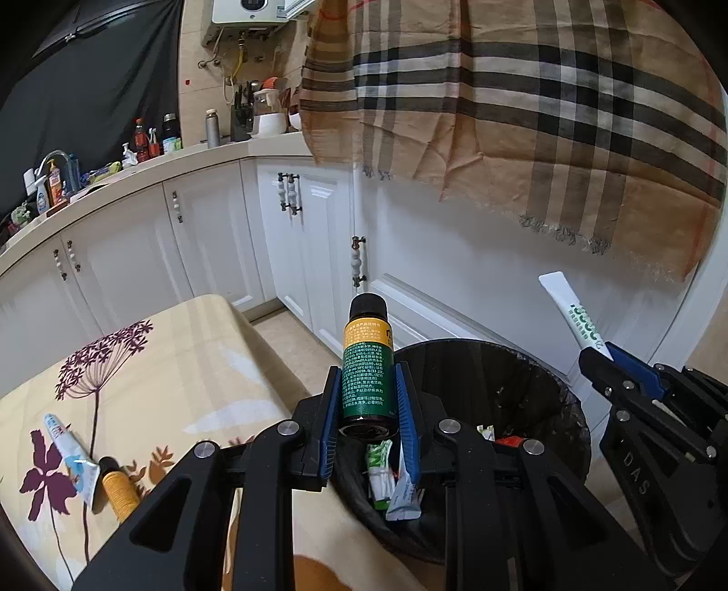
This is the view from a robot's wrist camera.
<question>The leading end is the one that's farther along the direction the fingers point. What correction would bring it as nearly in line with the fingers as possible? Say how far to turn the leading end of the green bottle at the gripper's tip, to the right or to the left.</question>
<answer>turn it to the right by 2 degrees</answer>
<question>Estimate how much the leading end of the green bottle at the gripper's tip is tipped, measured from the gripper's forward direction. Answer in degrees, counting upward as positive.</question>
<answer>32</answer>
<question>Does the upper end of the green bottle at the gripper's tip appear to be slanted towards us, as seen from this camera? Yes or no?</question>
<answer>no</answer>
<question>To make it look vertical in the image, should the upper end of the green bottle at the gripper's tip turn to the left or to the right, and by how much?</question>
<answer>turn it to the right by 2 degrees</answer>
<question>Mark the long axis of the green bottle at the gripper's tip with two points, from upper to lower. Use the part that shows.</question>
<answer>365,292 and 370,442</answer>
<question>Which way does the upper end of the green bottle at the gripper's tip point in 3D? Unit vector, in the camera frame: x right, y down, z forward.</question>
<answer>[-0.02, -0.71, 0.70]</answer>
